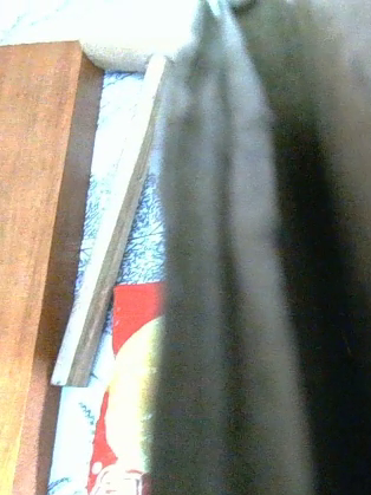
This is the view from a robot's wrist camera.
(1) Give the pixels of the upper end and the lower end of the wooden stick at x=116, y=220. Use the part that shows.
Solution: x=164, y=57 and x=69, y=386
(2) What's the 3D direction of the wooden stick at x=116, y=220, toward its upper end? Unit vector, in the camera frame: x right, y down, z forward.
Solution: [0.21, -0.92, 0.32]
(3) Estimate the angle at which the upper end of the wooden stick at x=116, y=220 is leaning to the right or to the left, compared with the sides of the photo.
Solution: 16 degrees right.
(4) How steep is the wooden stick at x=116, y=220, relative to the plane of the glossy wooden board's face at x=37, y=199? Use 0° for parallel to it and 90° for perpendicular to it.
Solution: 2 degrees.
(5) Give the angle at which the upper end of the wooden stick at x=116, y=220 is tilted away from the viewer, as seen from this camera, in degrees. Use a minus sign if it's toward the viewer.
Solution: 22
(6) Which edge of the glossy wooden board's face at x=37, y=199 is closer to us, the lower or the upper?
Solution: Lower.
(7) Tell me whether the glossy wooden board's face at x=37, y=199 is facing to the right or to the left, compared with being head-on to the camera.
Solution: Left.
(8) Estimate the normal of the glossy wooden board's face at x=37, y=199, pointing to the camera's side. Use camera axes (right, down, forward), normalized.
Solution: [-0.35, -0.41, -0.84]
